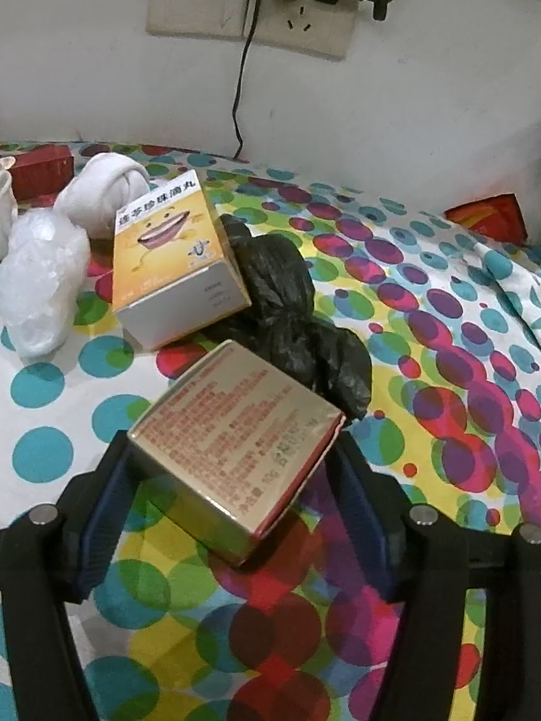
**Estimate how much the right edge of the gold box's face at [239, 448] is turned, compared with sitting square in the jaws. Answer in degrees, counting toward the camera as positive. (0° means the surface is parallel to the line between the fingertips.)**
-3

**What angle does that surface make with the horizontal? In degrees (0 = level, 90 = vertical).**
5 degrees

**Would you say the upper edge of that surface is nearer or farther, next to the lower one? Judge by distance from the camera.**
farther

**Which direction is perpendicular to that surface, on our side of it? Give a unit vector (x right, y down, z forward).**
[0.13, -0.60, -0.79]

